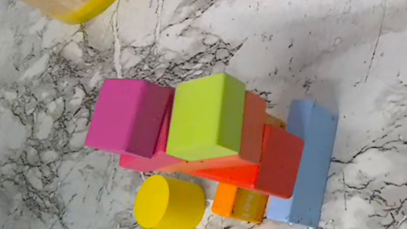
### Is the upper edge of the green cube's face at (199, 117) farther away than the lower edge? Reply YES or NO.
YES

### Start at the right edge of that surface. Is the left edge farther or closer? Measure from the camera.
farther

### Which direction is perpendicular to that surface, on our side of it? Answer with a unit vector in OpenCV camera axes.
[-0.69, -0.30, -0.65]

